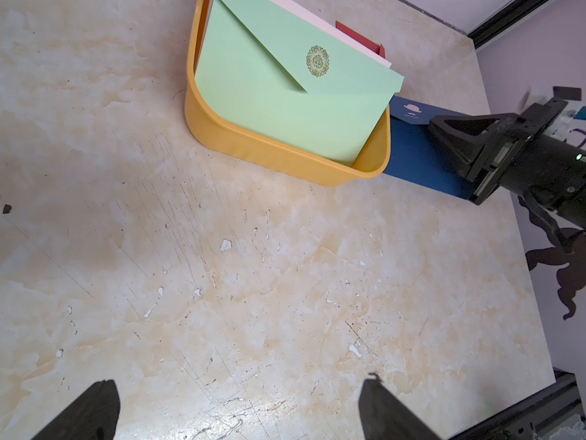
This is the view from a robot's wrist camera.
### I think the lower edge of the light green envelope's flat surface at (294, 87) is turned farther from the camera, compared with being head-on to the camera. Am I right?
yep

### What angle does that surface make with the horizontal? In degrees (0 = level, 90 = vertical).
53°

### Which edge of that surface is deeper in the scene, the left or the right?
right

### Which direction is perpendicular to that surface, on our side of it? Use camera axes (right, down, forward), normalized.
[0.25, 0.59, -0.77]

